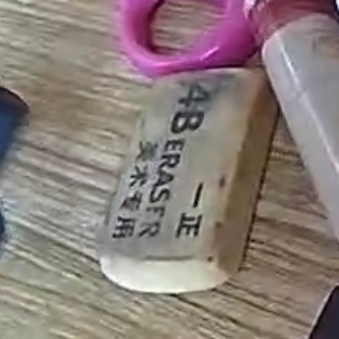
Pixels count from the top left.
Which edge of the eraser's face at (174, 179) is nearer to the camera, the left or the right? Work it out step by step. Normal (right, down, forward): (-0.48, -0.55, -0.68)
Result: Right
